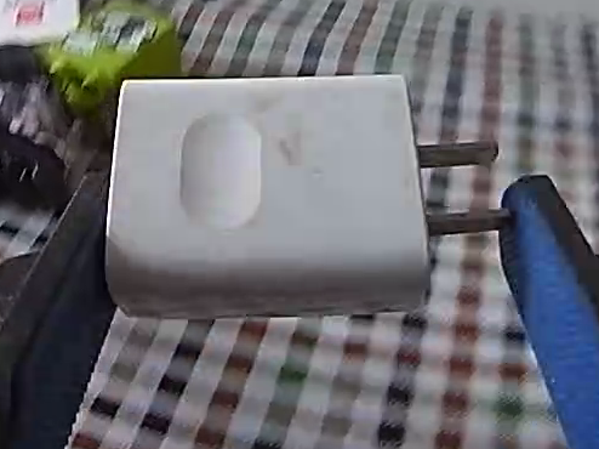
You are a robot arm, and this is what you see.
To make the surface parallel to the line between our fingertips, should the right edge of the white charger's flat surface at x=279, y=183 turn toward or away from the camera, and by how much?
Turn it 1 degree away from the camera.
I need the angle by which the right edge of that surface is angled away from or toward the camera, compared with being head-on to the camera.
3 degrees toward the camera.
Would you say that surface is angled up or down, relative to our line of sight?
Up.
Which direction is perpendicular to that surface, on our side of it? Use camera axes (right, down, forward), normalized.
(-0.02, -0.37, -0.93)
